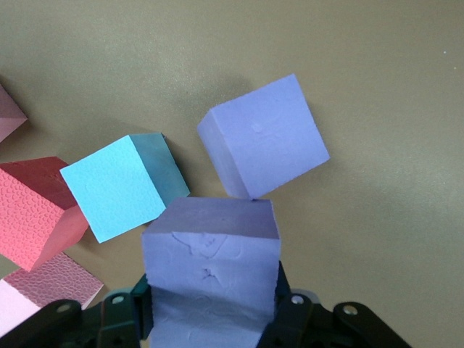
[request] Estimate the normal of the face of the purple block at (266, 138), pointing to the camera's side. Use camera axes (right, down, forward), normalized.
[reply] x=0.22, y=0.00, z=-0.98
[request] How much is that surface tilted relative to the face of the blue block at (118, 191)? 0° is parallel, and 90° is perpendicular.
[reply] 20 deg
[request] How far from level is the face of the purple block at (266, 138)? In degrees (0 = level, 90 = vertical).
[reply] 20 deg
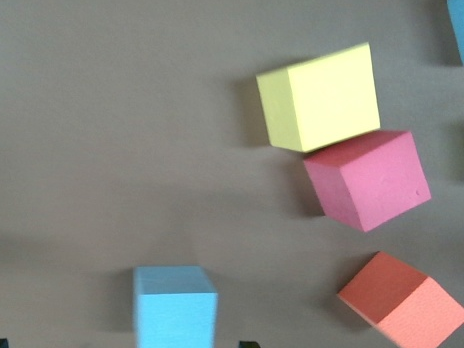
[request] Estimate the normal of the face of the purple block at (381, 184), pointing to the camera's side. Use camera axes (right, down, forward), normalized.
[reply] x=0.27, y=0.12, z=-0.95
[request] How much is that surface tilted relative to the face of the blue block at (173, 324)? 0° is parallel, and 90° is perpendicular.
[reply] 3 deg
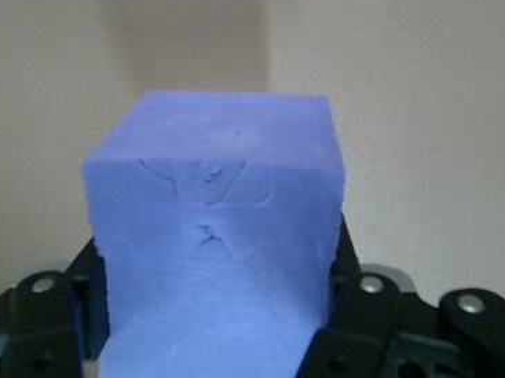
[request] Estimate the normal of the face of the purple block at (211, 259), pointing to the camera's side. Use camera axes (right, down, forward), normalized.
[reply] x=-0.06, y=0.47, z=-0.88
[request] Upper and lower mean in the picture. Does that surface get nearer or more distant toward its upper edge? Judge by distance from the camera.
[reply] nearer
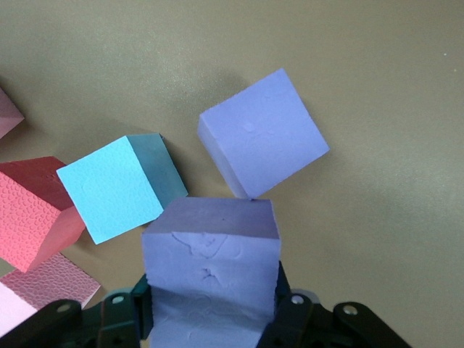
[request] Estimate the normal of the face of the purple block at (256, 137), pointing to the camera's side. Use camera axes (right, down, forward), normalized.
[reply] x=0.02, y=0.09, z=-1.00
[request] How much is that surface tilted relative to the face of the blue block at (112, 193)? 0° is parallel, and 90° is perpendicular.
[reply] 7 deg
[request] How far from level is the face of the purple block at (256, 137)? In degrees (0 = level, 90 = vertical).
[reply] 8 deg
